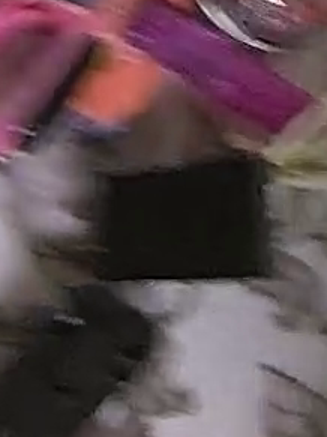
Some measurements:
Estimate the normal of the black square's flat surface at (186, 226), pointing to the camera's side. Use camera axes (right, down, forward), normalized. [-0.29, -0.04, -0.96]
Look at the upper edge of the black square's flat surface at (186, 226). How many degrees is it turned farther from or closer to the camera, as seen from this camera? 2° farther from the camera
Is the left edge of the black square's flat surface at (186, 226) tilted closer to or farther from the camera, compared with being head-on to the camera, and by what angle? 16° farther from the camera
